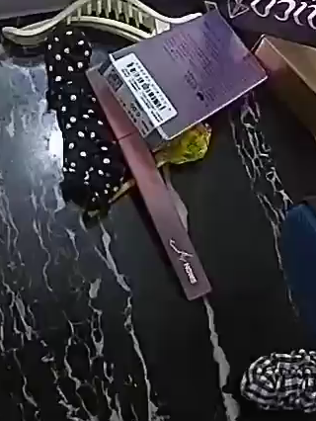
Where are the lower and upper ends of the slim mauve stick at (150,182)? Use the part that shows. (205,298) and (93,66)
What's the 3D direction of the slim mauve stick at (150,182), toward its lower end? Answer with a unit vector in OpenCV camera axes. x=0.44, y=0.90, z=0.06
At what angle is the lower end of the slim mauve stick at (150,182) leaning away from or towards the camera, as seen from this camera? away by 1°
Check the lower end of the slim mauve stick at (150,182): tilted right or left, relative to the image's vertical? right
